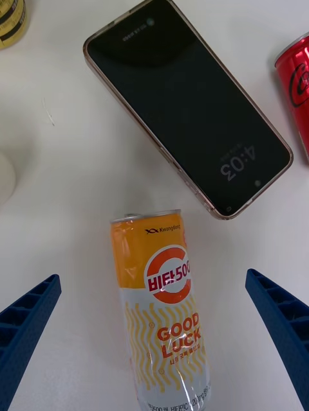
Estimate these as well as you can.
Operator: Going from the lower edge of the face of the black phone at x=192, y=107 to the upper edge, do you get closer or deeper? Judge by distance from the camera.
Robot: Deeper
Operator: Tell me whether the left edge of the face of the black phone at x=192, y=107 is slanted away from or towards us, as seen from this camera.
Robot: Towards
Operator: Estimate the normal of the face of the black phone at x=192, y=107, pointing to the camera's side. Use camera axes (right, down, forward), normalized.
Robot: (0.14, -0.08, -0.99)
